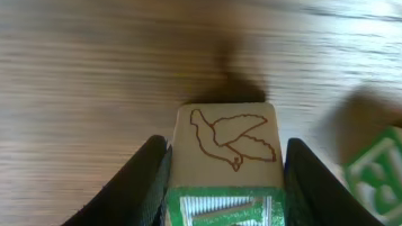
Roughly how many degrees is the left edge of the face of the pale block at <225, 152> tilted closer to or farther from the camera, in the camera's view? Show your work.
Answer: Normal (right, down, forward): x=-0.05, y=-0.76, z=-0.64
Result: Farther by 1 degree.
